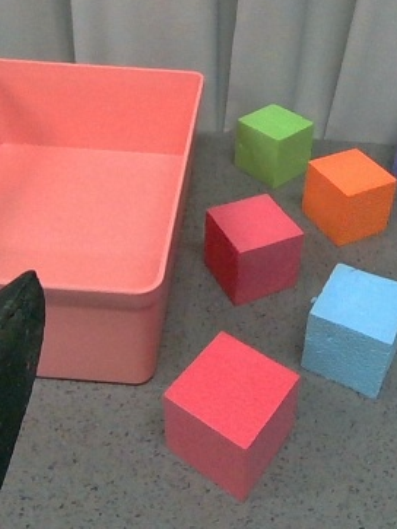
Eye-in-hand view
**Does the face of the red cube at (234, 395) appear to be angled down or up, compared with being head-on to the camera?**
Up.

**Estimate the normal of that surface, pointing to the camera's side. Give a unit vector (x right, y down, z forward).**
(0.02, -0.73, -0.69)

